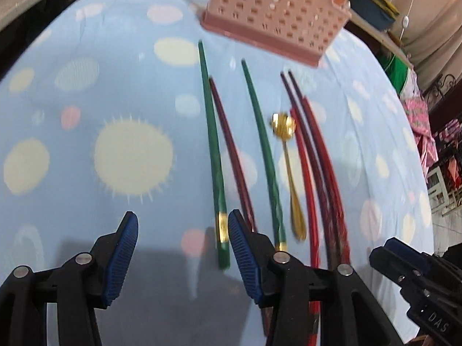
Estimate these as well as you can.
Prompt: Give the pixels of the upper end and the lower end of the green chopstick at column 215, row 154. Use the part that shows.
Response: column 199, row 40 and column 224, row 269

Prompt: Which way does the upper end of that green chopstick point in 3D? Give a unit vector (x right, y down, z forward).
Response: (-0.12, -0.92, 0.36)

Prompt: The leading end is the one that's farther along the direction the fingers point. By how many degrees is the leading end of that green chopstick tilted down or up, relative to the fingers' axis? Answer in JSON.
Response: {"direction": "up", "degrees": 48}

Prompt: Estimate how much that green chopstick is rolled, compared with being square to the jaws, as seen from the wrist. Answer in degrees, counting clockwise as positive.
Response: -3

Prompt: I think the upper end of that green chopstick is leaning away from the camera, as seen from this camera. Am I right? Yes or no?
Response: yes

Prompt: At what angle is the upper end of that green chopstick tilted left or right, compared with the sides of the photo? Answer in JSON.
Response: {"direction": "left", "degrees": 6}

